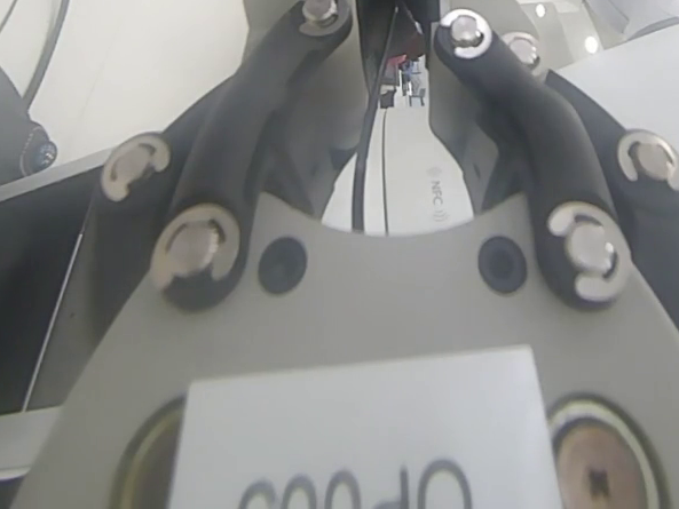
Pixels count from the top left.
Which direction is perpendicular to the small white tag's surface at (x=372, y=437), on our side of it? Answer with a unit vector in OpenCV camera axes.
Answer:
(-0.08, -0.34, -0.94)
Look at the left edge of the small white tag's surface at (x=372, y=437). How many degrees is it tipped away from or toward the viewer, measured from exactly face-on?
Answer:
Away from the viewer by 2 degrees
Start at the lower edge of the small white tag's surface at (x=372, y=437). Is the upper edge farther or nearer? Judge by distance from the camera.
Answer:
Farther
